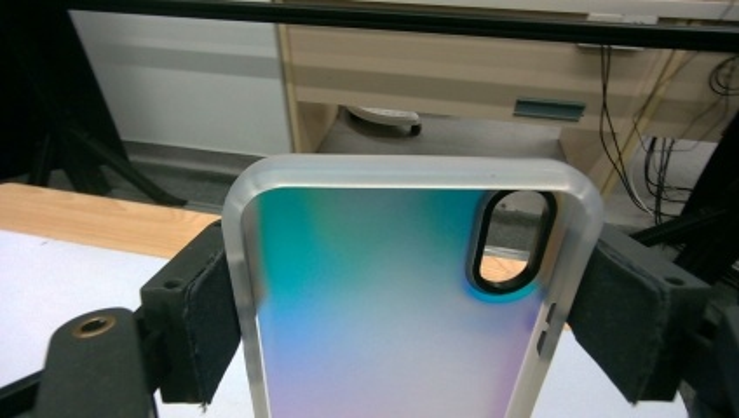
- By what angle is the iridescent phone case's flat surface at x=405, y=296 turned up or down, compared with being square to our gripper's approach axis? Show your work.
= Normal (right, down, forward): (0.07, 0.43, -0.90)
Fingers: (-0.01, -0.31, 0.95)
Result: 8° down
